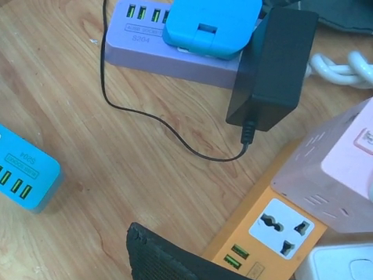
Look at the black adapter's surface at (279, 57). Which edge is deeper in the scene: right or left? right
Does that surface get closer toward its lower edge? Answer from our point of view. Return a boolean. true
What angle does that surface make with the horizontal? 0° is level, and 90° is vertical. 2 degrees
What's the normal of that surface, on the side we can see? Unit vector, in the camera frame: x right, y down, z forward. x=0.21, y=-0.28, z=-0.94
